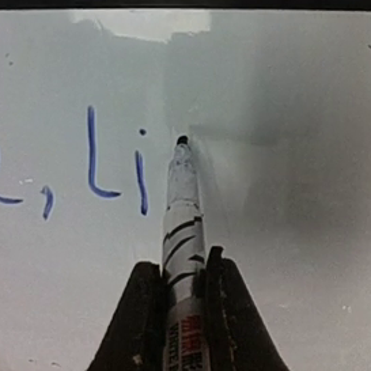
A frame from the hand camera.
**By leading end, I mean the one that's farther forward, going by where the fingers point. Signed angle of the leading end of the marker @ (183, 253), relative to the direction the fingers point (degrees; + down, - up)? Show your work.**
Ends: upper (182, 136); lower (184, 370)
Axis, lower to upper (right, down, forward): x=-0.01, y=-0.46, z=0.89
Fingers: x=-0.01, y=-0.69, z=0.73
Result: 16

